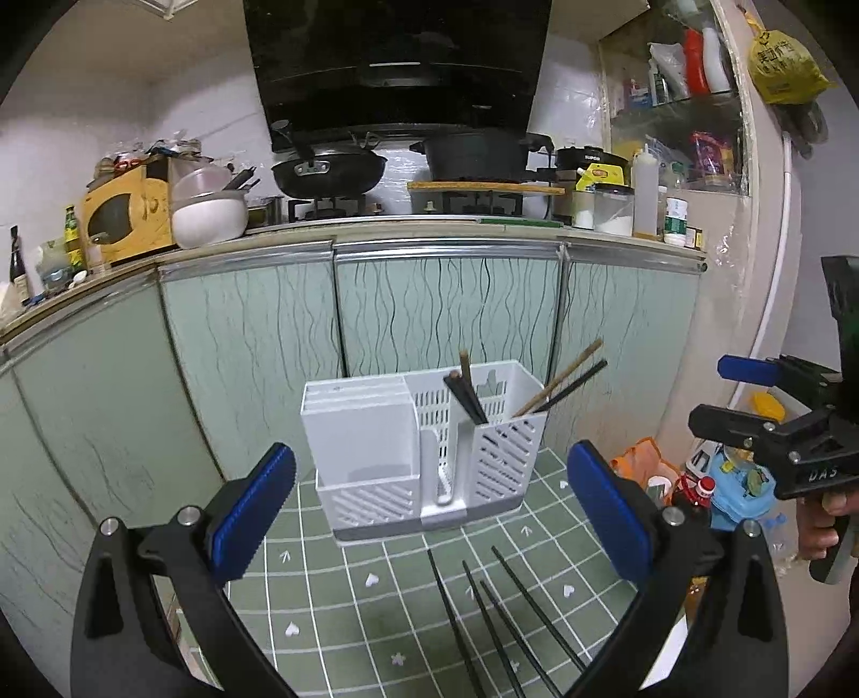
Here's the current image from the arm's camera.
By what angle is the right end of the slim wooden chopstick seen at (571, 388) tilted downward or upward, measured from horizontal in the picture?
37 degrees up.

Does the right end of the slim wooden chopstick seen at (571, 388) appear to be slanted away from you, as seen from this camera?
No.

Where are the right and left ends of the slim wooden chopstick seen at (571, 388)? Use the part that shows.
(606, 361) and (535, 414)

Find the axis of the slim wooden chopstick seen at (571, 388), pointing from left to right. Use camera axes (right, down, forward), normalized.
x=0.55, y=-0.60, z=-0.58

